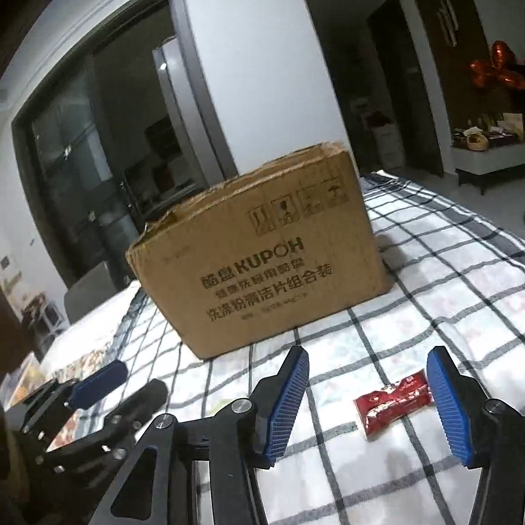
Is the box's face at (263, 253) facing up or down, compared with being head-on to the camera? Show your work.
Normal (right, down, forward): [-0.05, 0.47, -0.88]
Result: Down
